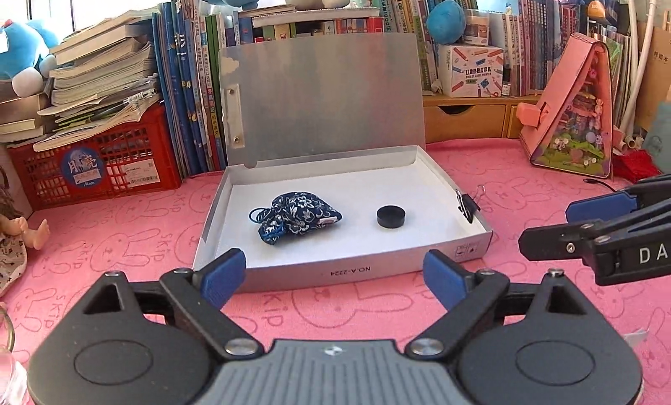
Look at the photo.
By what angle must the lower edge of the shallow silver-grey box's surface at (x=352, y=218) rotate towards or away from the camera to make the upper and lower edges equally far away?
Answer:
turn it 53 degrees away from the camera
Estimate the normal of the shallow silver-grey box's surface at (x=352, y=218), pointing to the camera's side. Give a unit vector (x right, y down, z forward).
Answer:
(-0.05, -0.83, -0.56)
